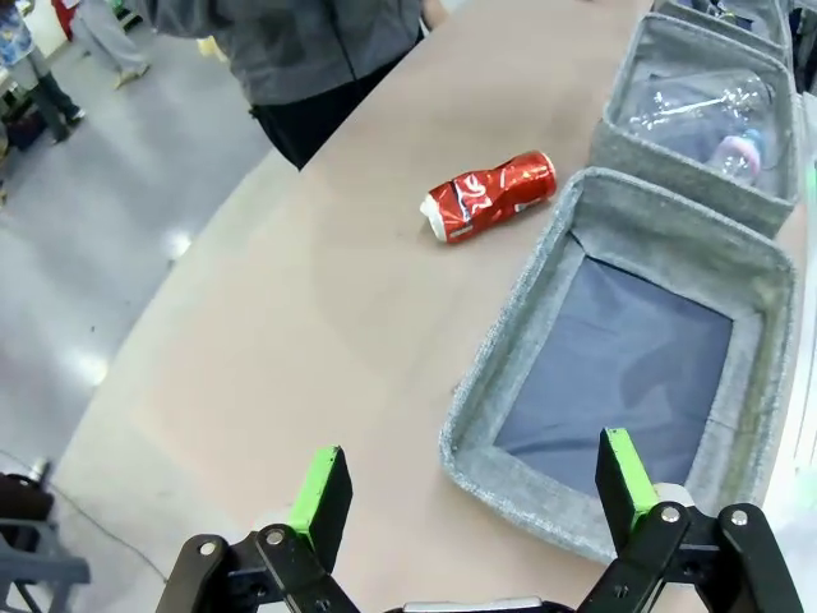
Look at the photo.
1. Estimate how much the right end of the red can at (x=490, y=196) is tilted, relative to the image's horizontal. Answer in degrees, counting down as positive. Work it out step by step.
Ends: right (x=554, y=169); left (x=428, y=225)
Result: -24
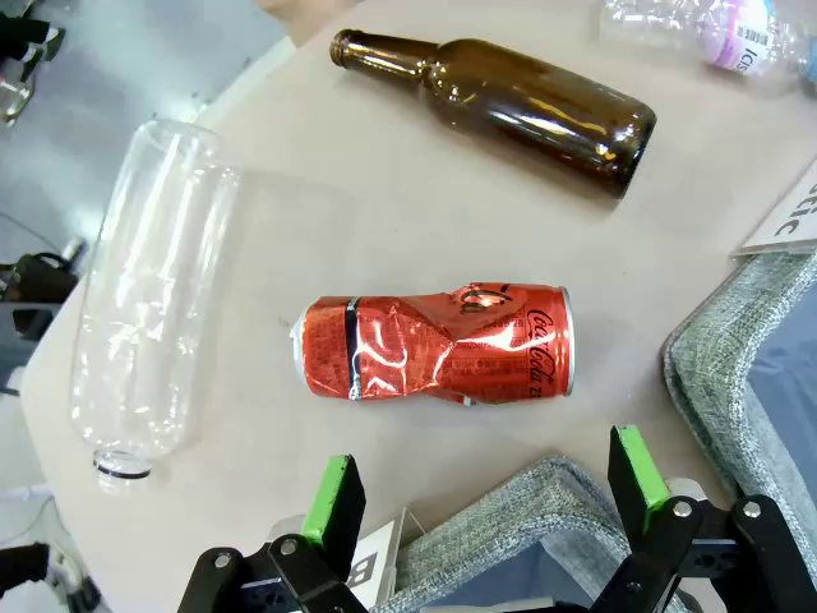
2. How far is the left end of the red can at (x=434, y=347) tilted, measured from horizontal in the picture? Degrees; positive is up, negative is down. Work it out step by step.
Ends: left (x=294, y=351); right (x=573, y=342)
Result: -2
